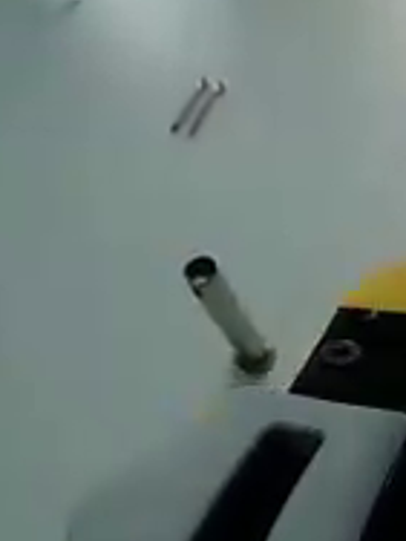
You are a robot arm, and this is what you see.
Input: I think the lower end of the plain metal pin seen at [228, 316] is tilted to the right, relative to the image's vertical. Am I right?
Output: Yep
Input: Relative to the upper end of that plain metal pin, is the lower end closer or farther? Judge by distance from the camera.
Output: Farther
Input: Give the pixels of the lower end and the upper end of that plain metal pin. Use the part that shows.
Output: [266, 371] and [193, 259]
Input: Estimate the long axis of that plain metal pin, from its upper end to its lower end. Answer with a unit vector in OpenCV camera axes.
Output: x=0.33, y=0.59, z=0.74
